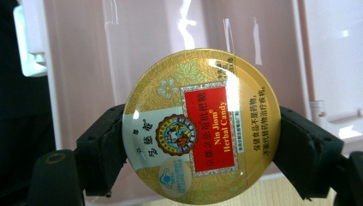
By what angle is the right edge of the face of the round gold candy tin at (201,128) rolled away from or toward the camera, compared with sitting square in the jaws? 2 deg away
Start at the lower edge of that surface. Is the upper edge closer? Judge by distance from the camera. Yes
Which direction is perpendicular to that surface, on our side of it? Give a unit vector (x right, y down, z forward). (0.03, 0.11, -0.99)
